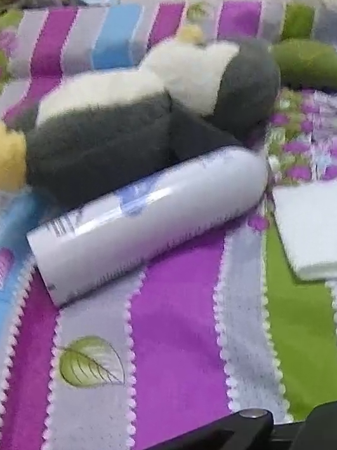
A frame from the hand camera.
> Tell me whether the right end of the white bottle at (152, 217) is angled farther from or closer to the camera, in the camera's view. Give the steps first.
Ends: right (268, 162); left (42, 279)
Axis, left to right (right, down, forward): [0.86, -0.42, 0.29]
Result: Farther from the camera
